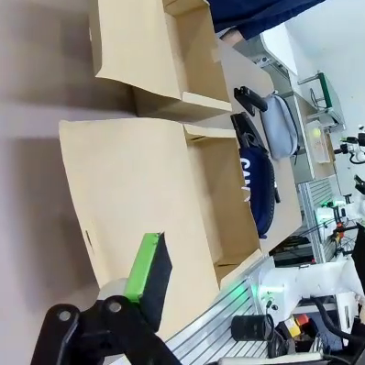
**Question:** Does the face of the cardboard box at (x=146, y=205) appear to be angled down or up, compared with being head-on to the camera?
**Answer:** up

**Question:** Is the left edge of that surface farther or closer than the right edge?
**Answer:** closer

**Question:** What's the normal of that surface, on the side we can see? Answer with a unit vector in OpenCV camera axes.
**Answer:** x=0.79, y=-0.20, z=-0.58

